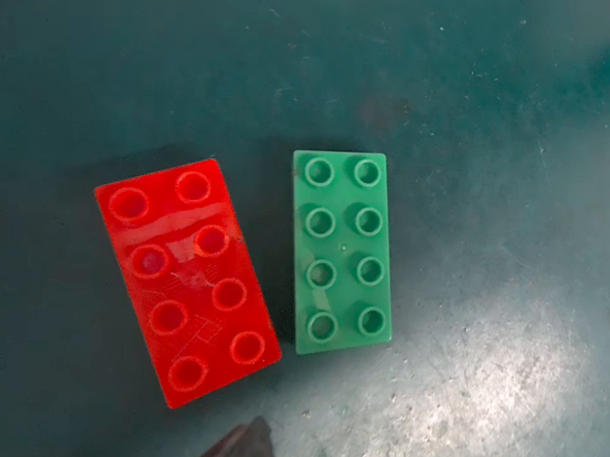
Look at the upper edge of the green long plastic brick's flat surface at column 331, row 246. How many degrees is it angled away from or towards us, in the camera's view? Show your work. Normal (right, down, forward): (0.02, -0.07, -1.00)
Result: Away from us by 2°.
